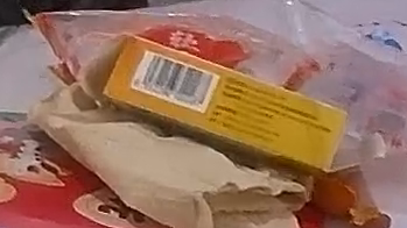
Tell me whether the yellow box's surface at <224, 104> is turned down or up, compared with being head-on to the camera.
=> Up
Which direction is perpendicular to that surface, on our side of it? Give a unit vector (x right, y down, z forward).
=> [-0.02, -0.29, -0.96]
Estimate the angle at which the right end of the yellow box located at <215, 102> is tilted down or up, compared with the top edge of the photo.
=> 22 degrees down
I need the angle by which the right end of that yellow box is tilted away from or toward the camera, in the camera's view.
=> 7 degrees toward
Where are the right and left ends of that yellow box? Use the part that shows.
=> <338, 153> and <93, 53>
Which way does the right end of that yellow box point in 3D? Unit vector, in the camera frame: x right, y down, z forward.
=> [0.92, 0.38, -0.13]
